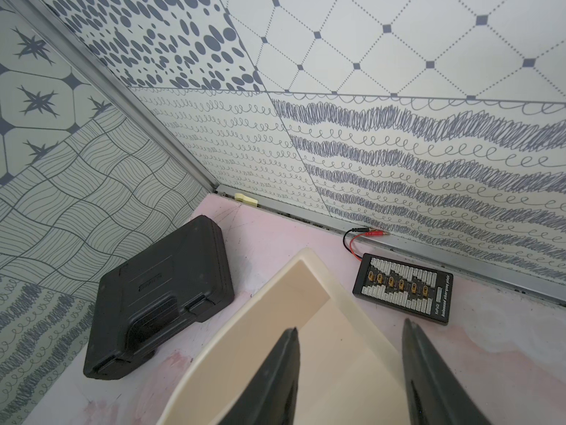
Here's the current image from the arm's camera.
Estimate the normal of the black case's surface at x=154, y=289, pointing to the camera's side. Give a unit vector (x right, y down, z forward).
(-0.44, -0.55, -0.71)

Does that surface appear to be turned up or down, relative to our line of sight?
Up

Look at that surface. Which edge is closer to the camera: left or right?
Right

